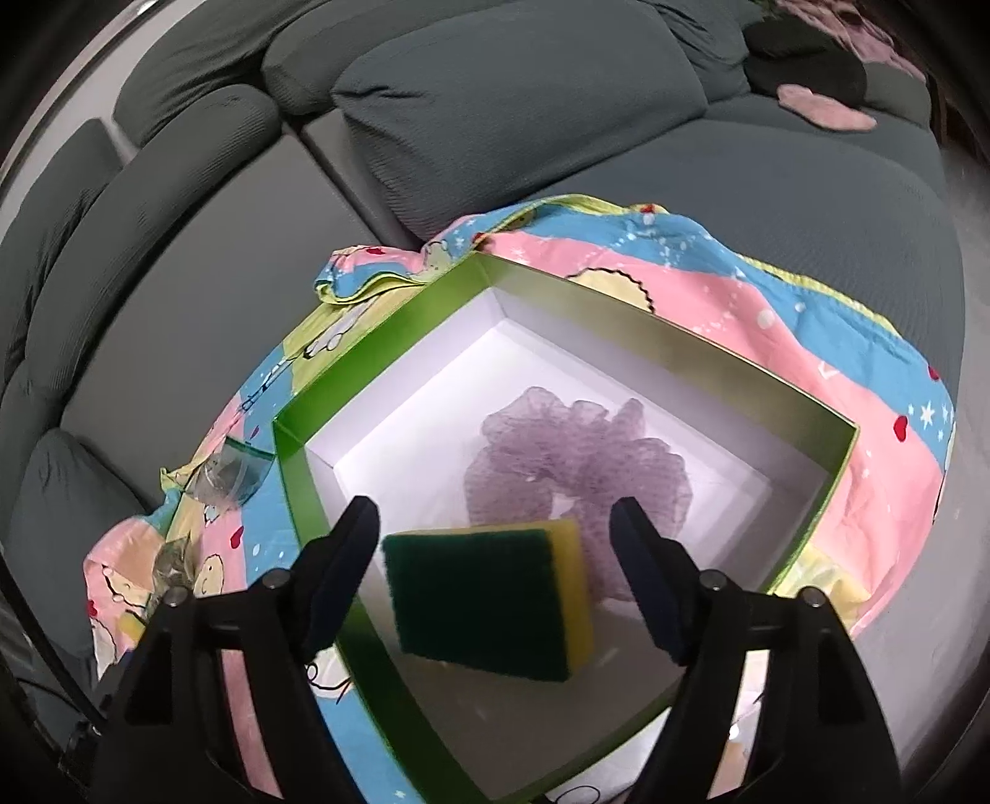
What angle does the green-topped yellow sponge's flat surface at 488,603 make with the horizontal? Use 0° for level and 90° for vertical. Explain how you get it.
Normal (right, down, forward): x=-0.50, y=-0.20, z=-0.84
Up: x=-0.39, y=-0.59, z=-0.71
Result: 24 degrees

